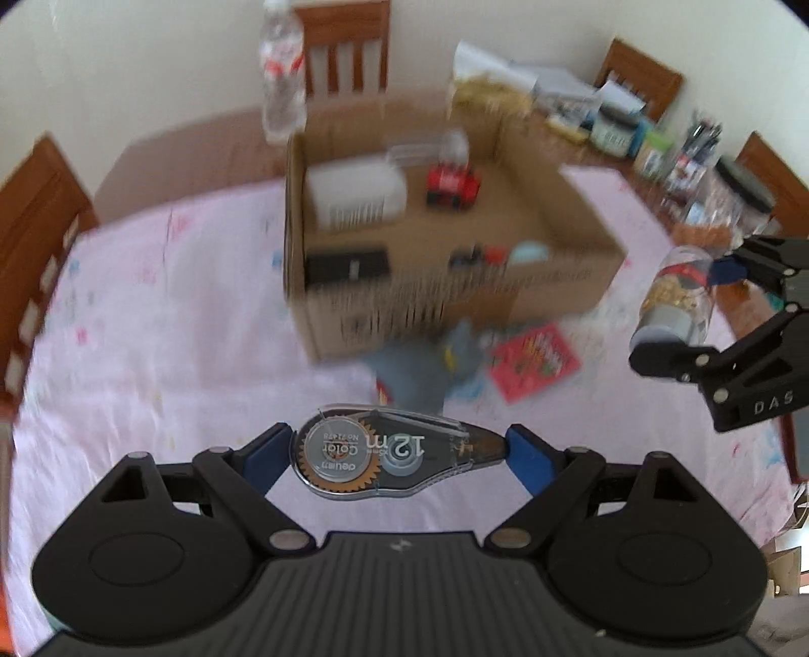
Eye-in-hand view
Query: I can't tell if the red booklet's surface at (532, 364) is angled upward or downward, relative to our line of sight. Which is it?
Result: up
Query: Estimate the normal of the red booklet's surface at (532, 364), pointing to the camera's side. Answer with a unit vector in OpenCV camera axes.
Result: [0.06, -0.56, -0.83]
